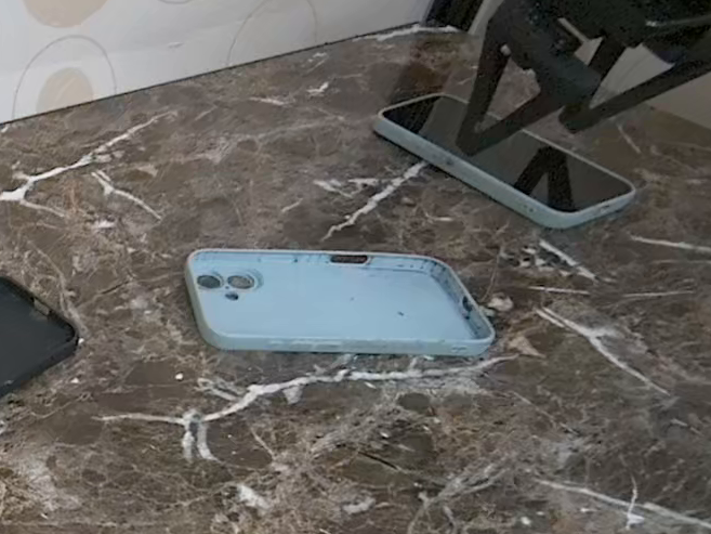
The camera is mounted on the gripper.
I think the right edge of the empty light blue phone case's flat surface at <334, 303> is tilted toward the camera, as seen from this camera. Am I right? No.
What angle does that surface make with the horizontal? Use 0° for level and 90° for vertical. 1 deg.
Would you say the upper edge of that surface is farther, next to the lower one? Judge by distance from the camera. Yes.
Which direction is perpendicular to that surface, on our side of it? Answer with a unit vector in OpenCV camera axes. [0.33, -0.79, -0.51]
